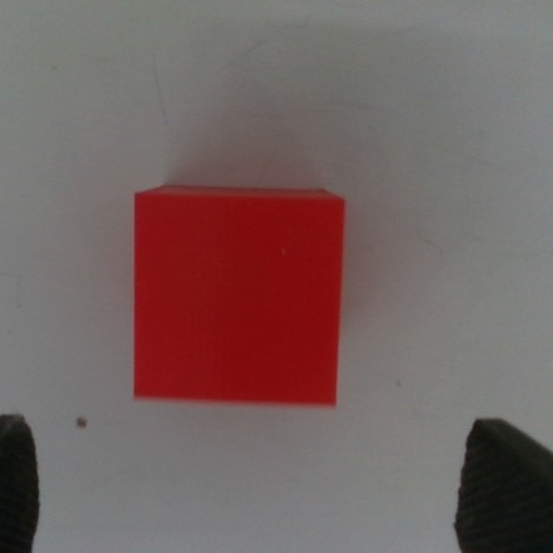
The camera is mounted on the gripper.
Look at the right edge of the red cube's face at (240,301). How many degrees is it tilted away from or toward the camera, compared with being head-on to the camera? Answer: 0 degrees
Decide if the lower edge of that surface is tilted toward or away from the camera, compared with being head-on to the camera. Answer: Away from the camera
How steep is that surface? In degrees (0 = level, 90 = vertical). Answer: 2 degrees
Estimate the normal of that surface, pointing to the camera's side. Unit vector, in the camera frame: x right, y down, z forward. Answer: (0.06, 0.16, -0.99)
